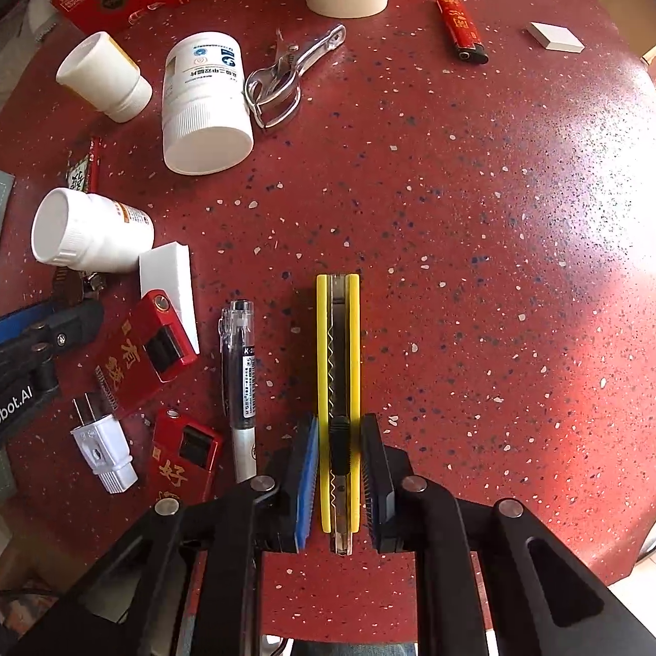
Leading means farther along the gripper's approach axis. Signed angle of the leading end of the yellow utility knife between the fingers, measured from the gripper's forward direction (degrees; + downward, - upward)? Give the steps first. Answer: Ends: upper (x=339, y=274); lower (x=339, y=555)
Axis, lower to upper (right, down, forward): (0.00, -1.00, 0.06)
Fingers: (0.03, -0.21, 0.98)
Result: -75
